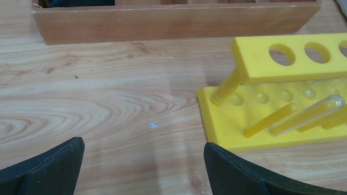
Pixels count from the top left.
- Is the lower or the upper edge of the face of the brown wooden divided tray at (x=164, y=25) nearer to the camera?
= Upper
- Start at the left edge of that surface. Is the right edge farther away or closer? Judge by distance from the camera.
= Farther away
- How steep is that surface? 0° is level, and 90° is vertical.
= 90 degrees
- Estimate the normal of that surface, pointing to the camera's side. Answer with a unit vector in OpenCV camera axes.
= (0.19, 0.88, -0.44)
